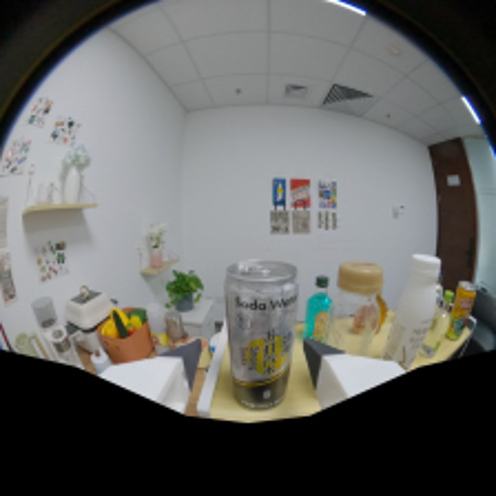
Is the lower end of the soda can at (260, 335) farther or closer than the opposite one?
Farther
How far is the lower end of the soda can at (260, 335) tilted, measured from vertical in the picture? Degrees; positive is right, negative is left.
0
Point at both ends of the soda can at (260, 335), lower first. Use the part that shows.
(259, 408) and (259, 259)
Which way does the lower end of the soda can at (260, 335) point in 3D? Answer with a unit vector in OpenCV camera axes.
[0.02, 0.99, 0.14]
